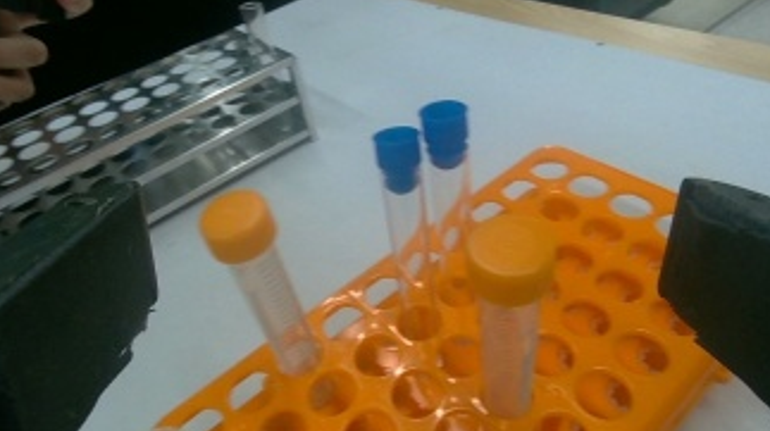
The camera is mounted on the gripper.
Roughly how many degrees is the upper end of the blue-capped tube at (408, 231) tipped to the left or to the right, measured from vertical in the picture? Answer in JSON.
{"direction": "left", "degrees": 7}
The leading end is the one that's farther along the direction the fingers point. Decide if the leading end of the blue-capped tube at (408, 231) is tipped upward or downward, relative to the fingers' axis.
Down
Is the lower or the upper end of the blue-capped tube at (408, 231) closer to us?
Upper
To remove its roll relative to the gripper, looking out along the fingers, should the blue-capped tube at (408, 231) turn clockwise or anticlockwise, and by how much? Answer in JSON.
{"turn": "clockwise", "degrees": 9}
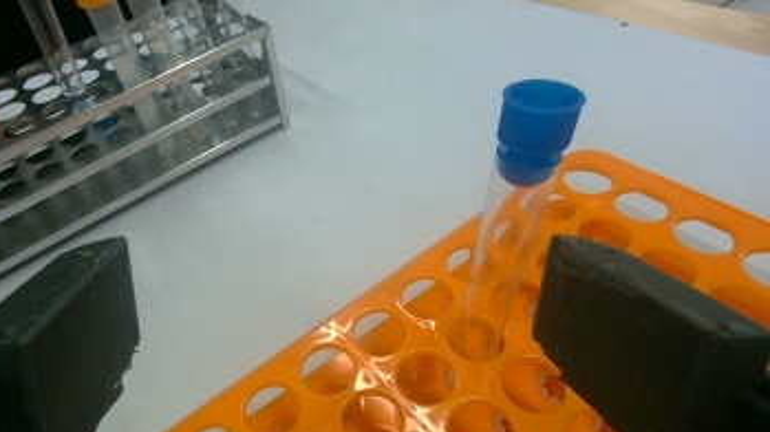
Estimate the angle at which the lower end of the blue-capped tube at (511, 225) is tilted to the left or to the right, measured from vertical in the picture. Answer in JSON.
{"direction": "left", "degrees": 14}
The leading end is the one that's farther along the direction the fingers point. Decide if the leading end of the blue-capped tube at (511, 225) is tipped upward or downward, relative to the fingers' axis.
Down
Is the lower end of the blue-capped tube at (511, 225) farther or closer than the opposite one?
Farther
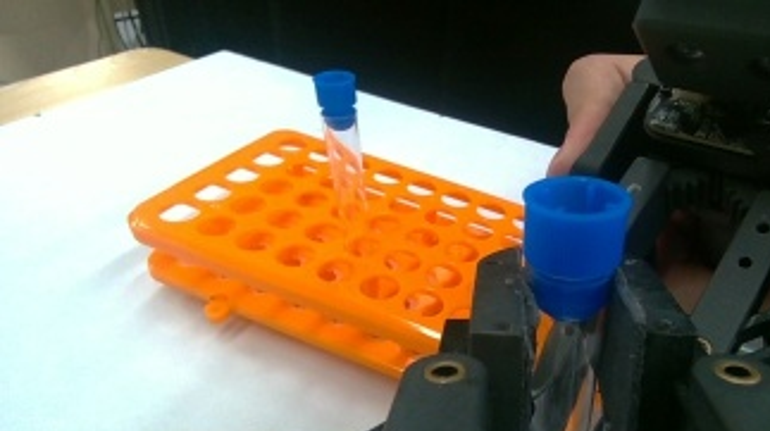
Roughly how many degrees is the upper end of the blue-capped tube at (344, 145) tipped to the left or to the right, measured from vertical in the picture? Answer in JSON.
{"direction": "left", "degrees": 10}
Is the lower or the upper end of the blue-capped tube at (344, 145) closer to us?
Upper
